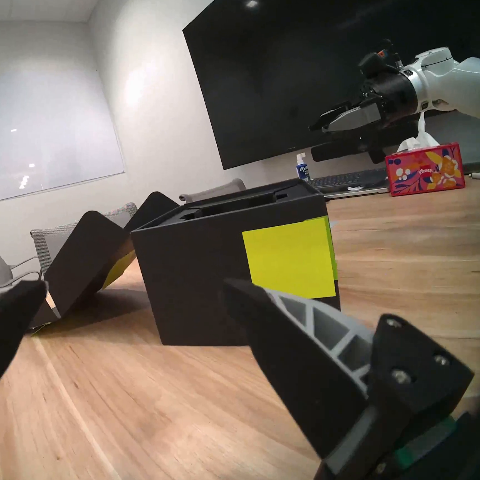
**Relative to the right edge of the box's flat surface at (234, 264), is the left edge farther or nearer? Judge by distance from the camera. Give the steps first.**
Normal (right, down, forward): [-0.15, 0.32, -0.93]
Result: Farther

